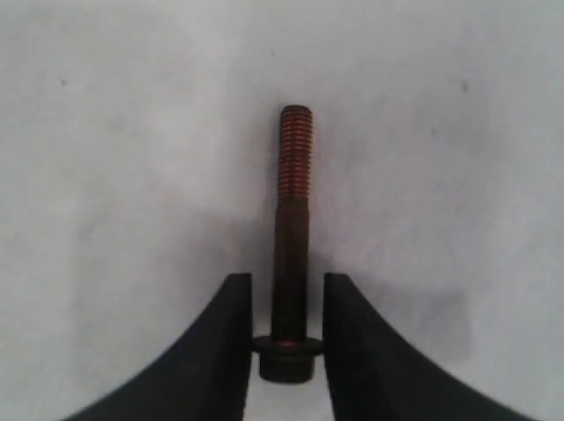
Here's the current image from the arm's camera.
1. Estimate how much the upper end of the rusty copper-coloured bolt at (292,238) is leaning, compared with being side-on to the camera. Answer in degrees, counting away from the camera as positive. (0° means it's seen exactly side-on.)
2
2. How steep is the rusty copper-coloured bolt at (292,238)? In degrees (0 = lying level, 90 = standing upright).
6 deg
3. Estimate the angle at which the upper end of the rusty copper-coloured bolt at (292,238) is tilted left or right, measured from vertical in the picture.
right by 2 deg
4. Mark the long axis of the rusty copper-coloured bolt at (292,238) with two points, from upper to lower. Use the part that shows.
(296,105) and (287,382)
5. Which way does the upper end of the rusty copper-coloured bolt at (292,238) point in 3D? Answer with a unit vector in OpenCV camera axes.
(0.03, -0.99, 0.10)
